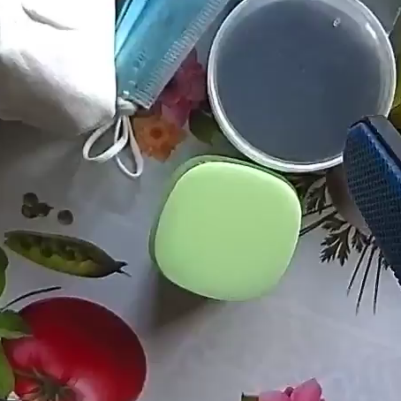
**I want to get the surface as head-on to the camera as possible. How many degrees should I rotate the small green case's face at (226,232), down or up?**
Turn it 4 deg up.

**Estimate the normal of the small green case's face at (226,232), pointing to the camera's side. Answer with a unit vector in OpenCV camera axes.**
[0.00, 0.02, -1.00]

